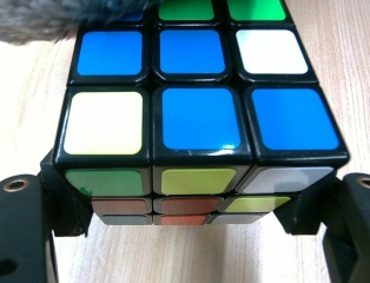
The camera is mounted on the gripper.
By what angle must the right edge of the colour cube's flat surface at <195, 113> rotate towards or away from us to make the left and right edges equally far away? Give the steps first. Normal (right, down, forward): x=0.08, y=-0.43, z=-0.90
Result: turn it towards us by 7 deg
